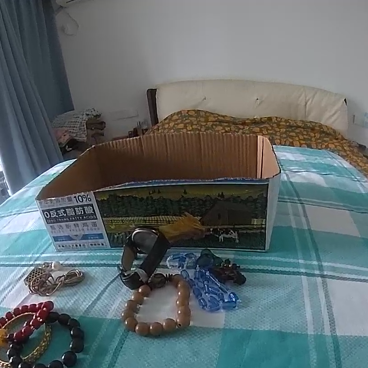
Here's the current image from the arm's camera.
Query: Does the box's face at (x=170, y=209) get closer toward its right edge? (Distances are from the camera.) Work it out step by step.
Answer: Normal (right, down, forward): x=-0.14, y=0.39, z=-0.91
Result: Yes
